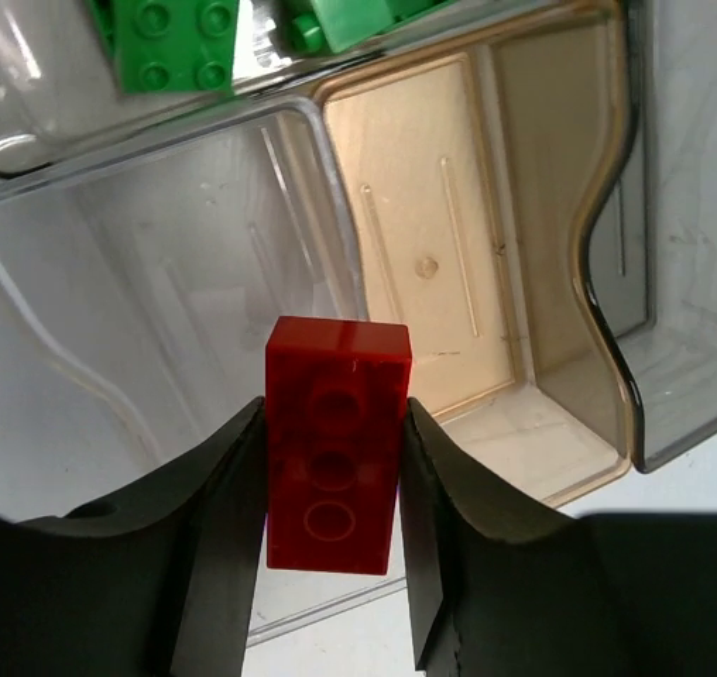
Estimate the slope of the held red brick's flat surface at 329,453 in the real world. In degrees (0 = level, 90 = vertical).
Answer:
20°
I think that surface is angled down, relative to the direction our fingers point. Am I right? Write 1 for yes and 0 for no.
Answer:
0
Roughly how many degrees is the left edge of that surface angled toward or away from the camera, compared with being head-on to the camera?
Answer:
5° away from the camera
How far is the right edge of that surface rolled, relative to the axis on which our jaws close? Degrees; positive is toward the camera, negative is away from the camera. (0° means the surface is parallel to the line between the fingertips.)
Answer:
1
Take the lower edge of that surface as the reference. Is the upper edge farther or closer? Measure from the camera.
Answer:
closer
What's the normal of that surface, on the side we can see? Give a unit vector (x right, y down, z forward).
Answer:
[-0.03, 0.34, -0.94]
